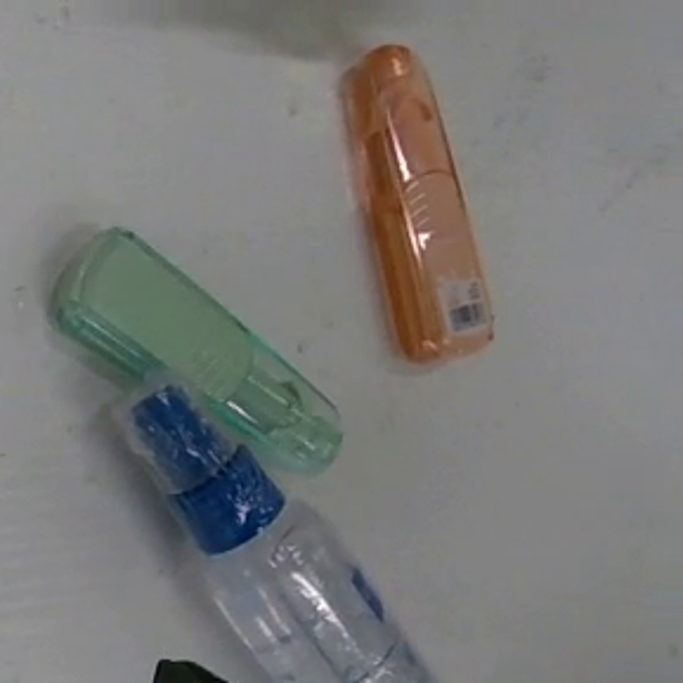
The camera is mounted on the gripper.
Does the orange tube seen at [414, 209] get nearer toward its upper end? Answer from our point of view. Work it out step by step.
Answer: Ends: upper [379, 48]; lower [448, 360]
Axis, lower to upper (right, down, forward): [-0.24, -0.96, 0.12]
Result: no
